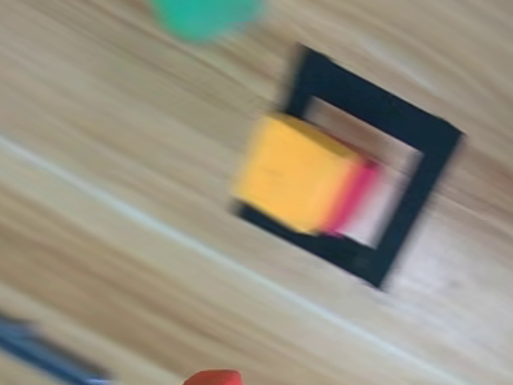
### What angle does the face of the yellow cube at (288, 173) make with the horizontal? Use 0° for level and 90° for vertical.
1 degree

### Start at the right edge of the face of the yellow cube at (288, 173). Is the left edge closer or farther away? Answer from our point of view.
farther away

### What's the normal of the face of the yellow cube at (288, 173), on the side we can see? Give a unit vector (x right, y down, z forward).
(-0.34, 0.10, -0.93)

